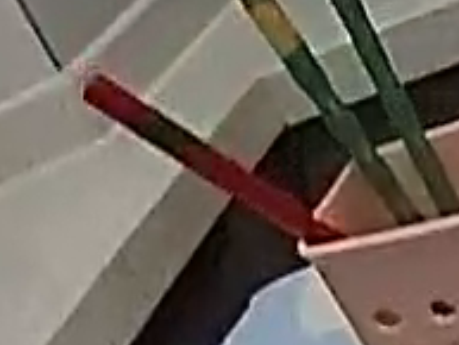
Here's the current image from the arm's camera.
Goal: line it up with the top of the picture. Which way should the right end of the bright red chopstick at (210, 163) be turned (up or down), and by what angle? turn it 33° up
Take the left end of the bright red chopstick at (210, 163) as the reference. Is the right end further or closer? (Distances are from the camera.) further
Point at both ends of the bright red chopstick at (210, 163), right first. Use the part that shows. (337, 246) and (84, 79)
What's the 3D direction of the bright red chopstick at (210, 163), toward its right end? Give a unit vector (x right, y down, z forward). x=0.80, y=0.52, z=0.30
